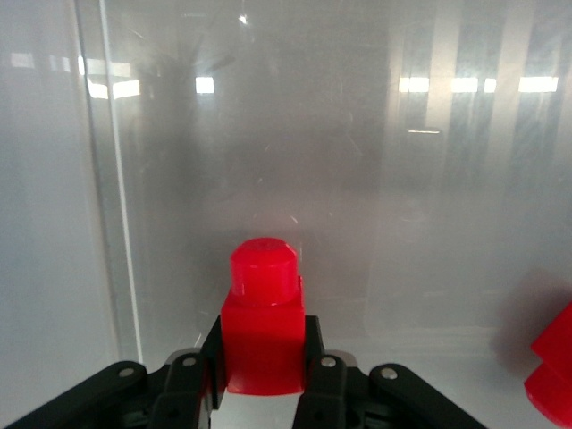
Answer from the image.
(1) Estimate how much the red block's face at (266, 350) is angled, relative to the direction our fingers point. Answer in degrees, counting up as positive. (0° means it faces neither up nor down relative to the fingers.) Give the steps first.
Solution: Normal (right, down, forward): (-0.03, 0.10, -0.99)
Fingers: (0.01, -0.08, 1.00)
Result: -1
